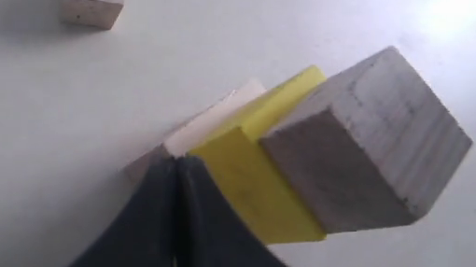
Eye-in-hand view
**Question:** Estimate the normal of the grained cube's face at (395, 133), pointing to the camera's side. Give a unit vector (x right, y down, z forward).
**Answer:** [0.47, -0.23, -0.85]

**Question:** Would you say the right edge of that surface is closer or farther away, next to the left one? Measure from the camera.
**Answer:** Farther away

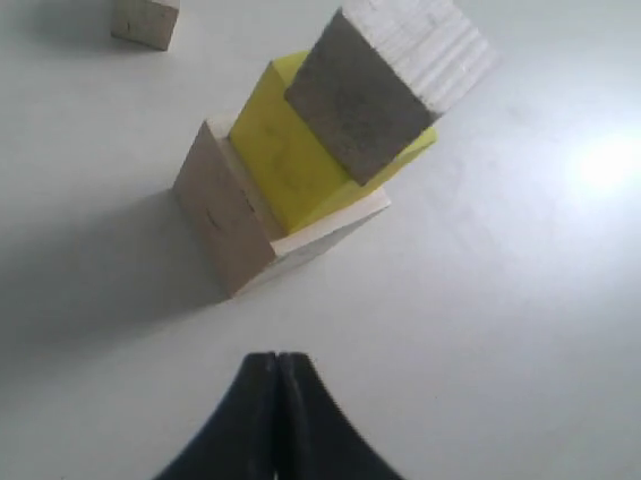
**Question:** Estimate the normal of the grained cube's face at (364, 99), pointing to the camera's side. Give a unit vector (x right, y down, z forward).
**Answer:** [-0.67, 0.40, -0.63]

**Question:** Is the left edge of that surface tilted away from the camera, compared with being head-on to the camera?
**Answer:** Yes

